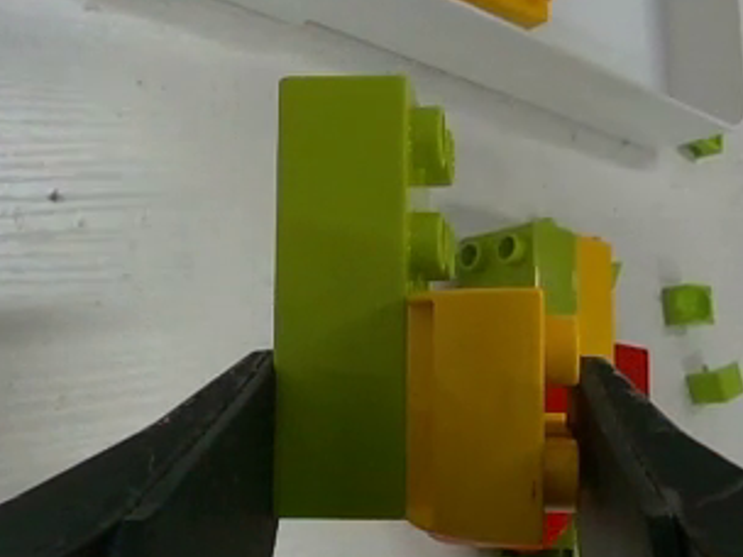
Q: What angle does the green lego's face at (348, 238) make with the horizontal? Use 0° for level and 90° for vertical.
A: 47°
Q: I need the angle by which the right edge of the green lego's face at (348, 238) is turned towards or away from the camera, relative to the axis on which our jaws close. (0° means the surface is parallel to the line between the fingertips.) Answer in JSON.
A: {"direction": "towards", "degrees": 2}
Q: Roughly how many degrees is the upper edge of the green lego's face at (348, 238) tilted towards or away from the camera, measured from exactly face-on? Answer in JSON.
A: {"direction": "away", "degrees": 11}
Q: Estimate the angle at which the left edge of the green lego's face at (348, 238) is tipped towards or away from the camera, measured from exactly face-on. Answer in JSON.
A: {"direction": "away", "degrees": 10}
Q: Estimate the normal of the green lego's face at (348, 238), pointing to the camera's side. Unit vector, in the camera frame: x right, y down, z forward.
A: [-0.14, -0.15, -0.98]
